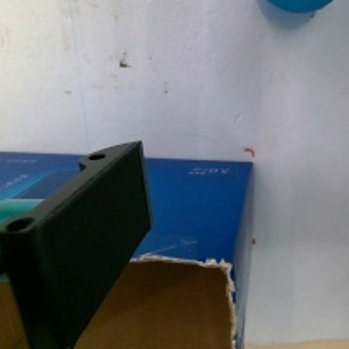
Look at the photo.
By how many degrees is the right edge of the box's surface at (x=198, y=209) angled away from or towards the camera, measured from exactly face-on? towards by 4°
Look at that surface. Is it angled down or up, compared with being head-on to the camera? up
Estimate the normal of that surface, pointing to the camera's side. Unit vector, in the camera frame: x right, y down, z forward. x=-0.04, y=-0.94, z=-0.35
